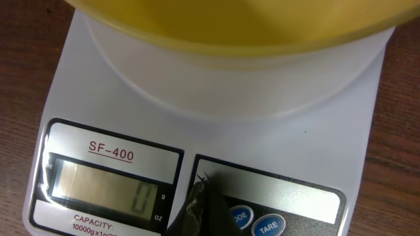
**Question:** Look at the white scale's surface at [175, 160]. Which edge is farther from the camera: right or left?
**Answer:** The left edge.

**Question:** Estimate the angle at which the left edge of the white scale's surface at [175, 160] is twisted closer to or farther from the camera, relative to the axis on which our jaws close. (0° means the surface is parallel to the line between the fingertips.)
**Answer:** 5° farther from the camera.

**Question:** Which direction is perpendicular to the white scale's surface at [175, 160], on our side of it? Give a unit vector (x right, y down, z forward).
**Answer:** (-0.08, -0.01, -1.00)

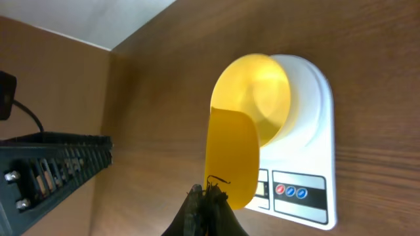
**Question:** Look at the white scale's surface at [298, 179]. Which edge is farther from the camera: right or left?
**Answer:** The left edge.

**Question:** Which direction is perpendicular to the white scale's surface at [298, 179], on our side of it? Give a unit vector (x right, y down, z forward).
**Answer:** (-0.71, 0.01, -0.70)

